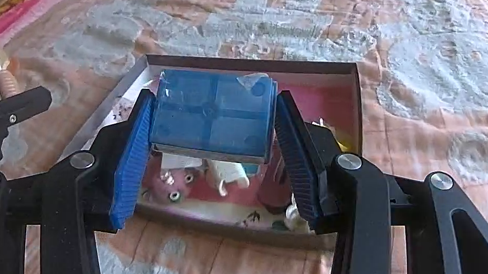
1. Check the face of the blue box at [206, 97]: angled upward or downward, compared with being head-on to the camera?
upward
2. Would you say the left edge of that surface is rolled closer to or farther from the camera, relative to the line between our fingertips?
farther from the camera
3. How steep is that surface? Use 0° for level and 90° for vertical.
32°
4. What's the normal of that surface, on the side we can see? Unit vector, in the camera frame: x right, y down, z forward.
[-0.06, -0.13, -0.99]
